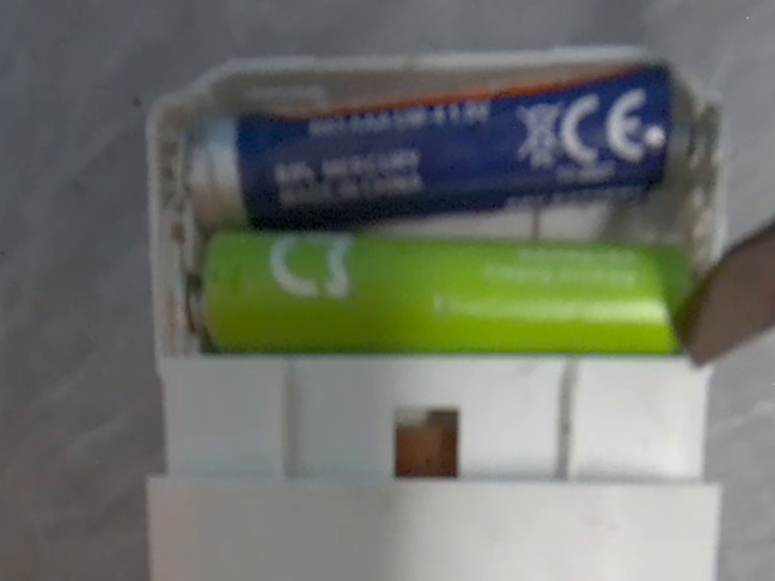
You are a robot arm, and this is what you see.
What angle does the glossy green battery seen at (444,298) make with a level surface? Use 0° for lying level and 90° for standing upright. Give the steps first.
Ends: right (690,296); left (200,301)
Axis, left to right (right, down, forward): (1.00, -0.02, -0.09)
Up: (-0.32, -0.18, -0.93)
Result: 13 degrees.

